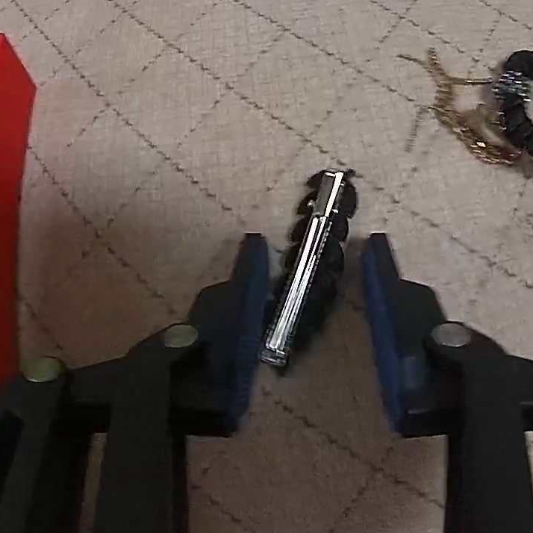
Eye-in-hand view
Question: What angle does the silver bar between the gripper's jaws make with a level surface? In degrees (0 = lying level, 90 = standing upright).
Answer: 0 degrees

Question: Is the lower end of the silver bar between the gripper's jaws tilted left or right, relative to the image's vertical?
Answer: Left

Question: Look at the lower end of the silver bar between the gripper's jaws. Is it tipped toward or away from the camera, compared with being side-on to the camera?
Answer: Toward

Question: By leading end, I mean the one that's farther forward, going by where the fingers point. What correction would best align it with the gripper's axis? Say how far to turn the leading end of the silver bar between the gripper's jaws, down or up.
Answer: Turn it 42 degrees down

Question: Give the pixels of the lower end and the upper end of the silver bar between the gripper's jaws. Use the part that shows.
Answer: (270, 364) and (339, 169)

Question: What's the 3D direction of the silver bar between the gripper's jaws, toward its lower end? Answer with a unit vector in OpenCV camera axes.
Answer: x=-0.35, y=0.91, z=-0.23

